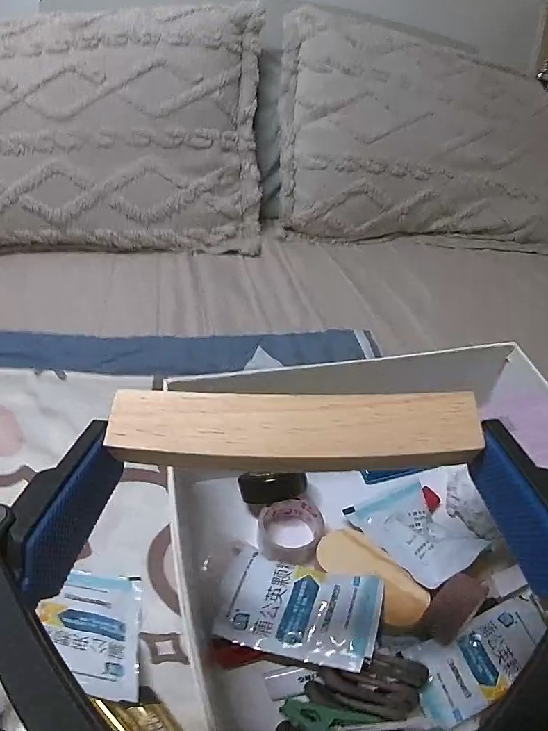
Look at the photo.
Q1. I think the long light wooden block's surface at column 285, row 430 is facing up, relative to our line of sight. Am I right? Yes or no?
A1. yes

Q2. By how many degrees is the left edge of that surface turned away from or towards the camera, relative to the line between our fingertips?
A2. away from the camera by 1 degree

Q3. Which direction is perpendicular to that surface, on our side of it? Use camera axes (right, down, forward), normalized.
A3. (-0.03, -0.53, -0.85)

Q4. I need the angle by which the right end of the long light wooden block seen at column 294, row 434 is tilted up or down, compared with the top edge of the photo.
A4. down by 1 degree

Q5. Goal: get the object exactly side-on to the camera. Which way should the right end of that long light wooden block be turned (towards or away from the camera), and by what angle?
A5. 0 degrees

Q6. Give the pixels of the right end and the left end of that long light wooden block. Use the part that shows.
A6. column 482, row 428 and column 106, row 422

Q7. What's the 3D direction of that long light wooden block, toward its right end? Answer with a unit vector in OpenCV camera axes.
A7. (1.00, 0.02, -0.05)

